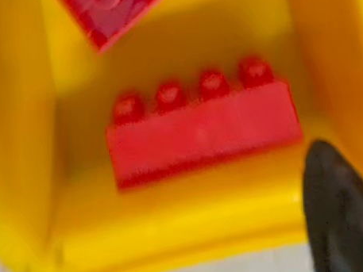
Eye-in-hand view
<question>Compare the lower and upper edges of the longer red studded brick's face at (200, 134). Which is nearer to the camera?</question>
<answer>the upper edge</answer>
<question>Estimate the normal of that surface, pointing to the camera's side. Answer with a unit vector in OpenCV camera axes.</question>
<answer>x=0.01, y=0.21, z=-0.98</answer>
